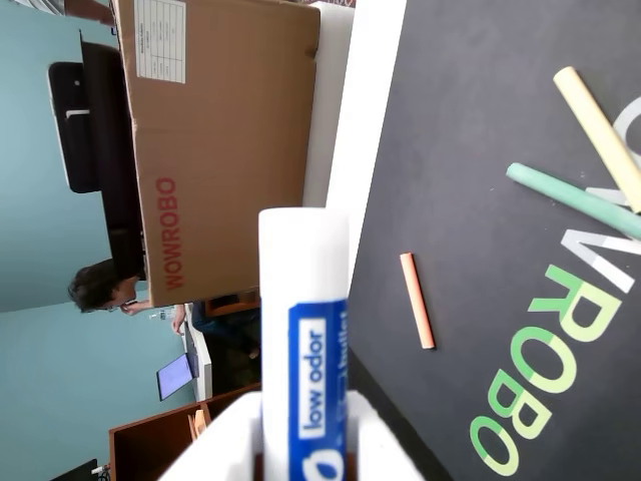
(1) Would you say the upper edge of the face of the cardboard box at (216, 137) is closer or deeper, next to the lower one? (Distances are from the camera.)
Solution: closer
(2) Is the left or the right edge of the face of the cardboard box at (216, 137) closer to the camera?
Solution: left
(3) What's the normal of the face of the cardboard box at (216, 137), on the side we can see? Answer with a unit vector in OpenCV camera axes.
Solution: x=0.45, y=0.44, z=-0.78
